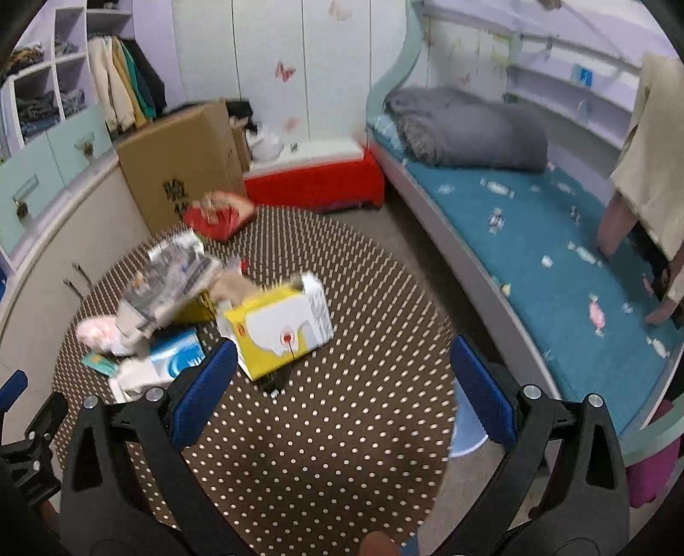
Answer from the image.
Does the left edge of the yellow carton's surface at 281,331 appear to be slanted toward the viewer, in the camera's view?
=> yes
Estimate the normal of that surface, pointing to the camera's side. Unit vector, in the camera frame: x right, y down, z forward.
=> (0.68, -0.03, -0.73)
